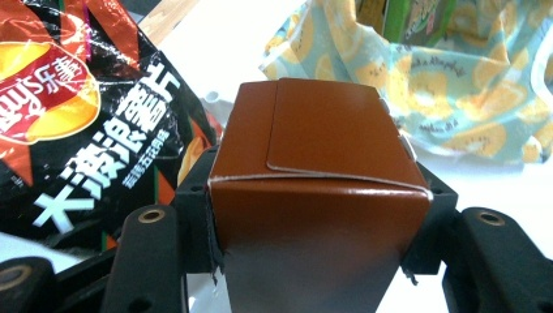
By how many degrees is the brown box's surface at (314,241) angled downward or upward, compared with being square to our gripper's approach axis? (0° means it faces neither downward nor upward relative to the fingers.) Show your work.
Normal (right, down, forward): x=-0.03, y=0.58, z=-0.81
Fingers: x=0.00, y=-0.30, z=0.95
Result: 18° down
